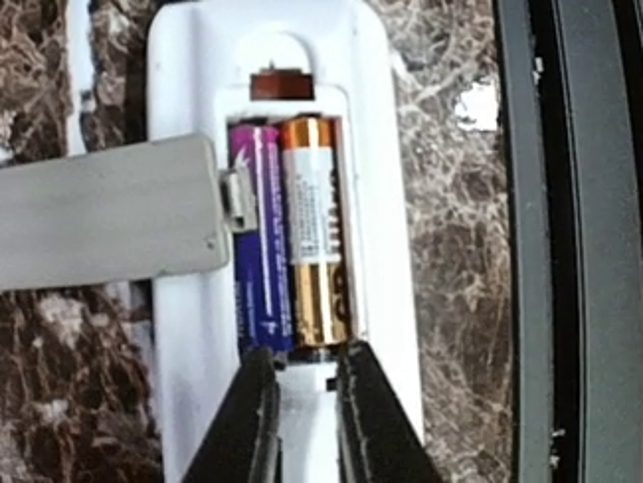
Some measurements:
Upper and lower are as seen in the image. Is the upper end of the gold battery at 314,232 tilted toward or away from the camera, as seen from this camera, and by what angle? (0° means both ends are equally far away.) Toward by 1 degree.
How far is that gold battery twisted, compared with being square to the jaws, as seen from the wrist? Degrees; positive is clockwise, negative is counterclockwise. -6
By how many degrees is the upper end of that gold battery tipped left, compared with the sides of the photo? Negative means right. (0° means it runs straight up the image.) 5
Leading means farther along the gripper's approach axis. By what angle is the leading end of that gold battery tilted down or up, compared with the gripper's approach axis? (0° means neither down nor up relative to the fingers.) Up by 48 degrees.
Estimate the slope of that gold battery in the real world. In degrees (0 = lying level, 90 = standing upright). 3 degrees.
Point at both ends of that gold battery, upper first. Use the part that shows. 304,117 and 325,347
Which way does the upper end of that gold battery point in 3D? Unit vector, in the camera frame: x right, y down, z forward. x=-0.09, y=-1.00, z=-0.02
